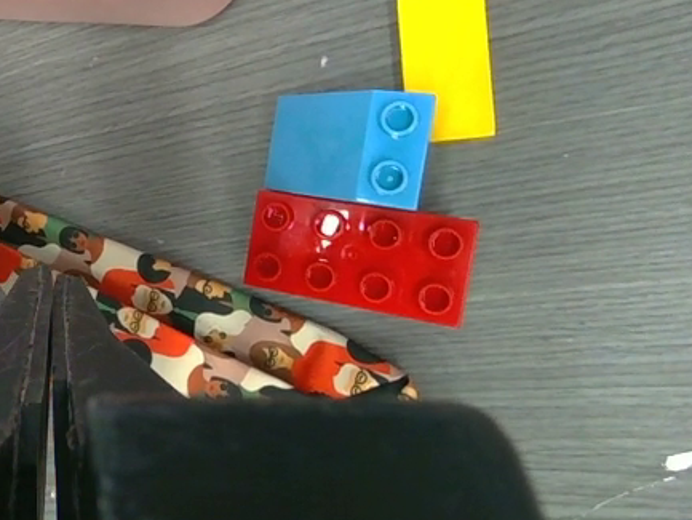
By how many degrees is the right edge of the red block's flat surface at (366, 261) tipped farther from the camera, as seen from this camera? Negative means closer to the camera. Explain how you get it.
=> Normal (right, down, forward): (-0.10, 0.07, -0.99)
Result: -4
